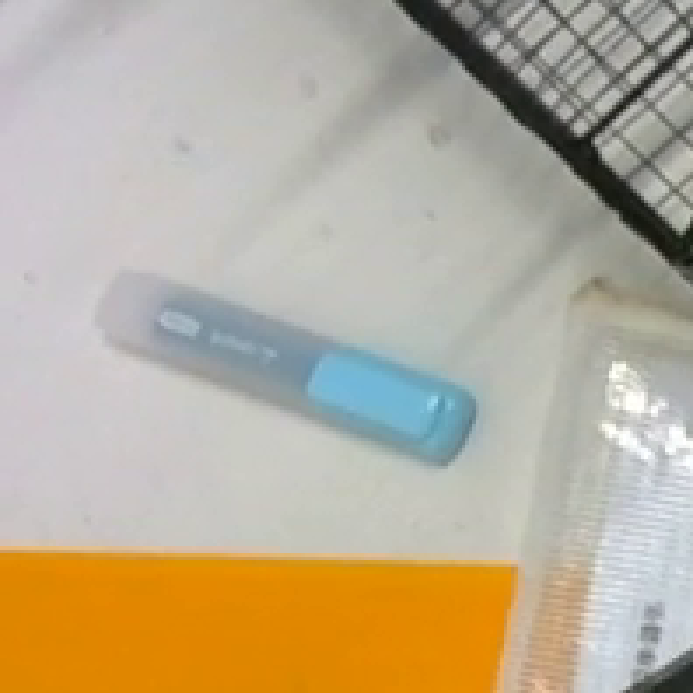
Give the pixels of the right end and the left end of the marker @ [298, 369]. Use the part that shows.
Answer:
[470, 430] and [102, 301]
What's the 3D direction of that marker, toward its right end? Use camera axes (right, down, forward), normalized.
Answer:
[0.79, 0.30, -0.54]
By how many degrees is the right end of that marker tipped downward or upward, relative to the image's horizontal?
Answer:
Down by 19 degrees.
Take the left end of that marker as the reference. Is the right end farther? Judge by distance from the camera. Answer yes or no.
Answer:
No.
